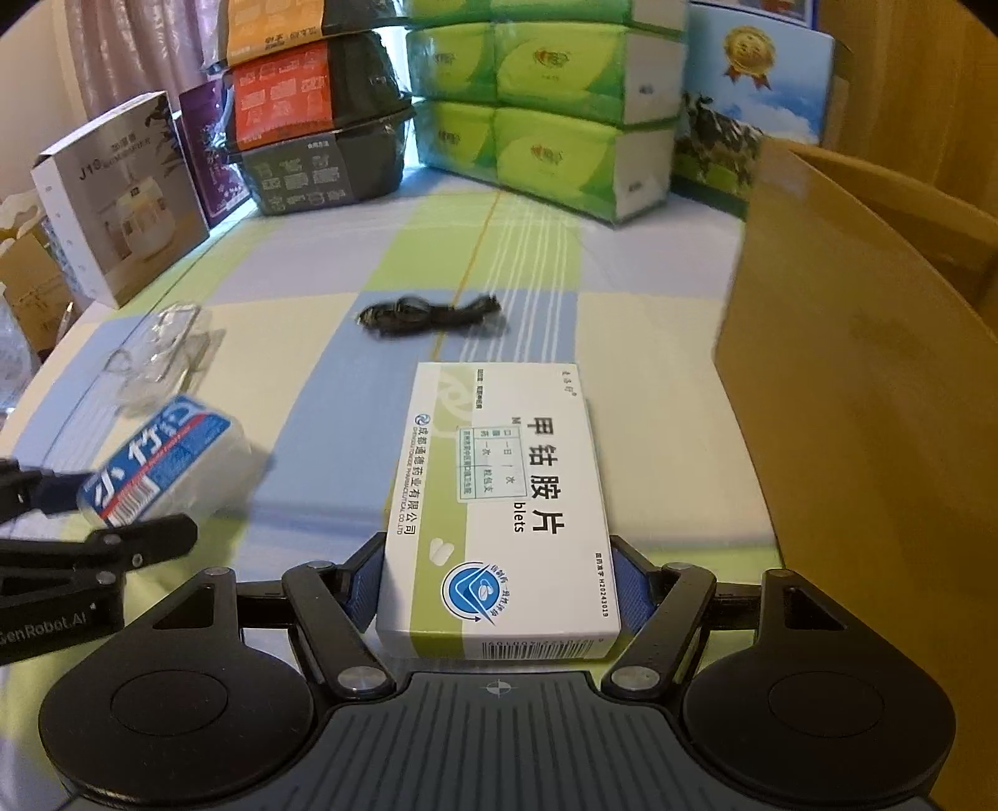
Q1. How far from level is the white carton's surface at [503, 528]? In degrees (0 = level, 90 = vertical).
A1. 3°

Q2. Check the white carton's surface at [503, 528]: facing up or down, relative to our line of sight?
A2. up

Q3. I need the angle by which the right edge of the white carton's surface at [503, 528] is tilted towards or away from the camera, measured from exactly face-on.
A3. 1° away

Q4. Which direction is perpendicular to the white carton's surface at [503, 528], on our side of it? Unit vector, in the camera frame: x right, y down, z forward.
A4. [0.00, -0.69, -0.72]

